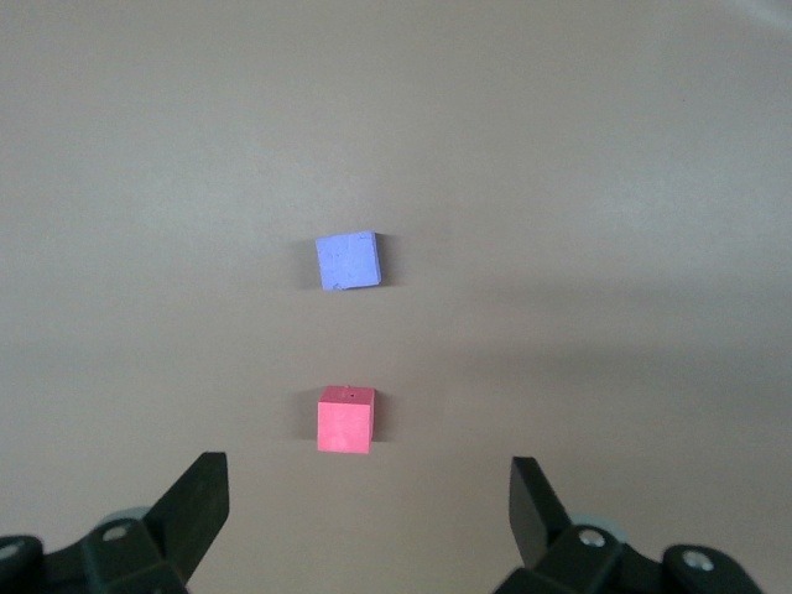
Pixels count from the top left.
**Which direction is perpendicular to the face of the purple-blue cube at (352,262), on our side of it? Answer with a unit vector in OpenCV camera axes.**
[-0.03, 0.14, -0.99]

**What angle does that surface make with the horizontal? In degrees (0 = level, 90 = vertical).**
1 degree

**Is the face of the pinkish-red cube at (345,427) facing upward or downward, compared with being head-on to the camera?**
down

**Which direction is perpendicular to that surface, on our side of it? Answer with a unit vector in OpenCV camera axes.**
[-0.05, 0.13, -0.99]

